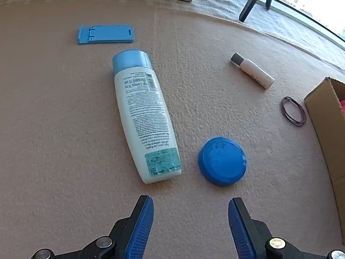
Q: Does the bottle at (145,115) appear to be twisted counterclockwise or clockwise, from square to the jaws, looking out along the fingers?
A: CCW
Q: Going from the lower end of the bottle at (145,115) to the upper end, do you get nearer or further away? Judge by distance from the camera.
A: further away
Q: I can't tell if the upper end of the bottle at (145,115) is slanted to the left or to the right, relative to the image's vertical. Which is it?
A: left
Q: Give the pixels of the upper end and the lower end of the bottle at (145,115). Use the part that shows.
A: (129,49) and (164,180)
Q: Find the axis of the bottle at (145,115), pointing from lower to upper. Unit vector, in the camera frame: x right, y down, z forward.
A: (-0.29, -0.90, 0.34)
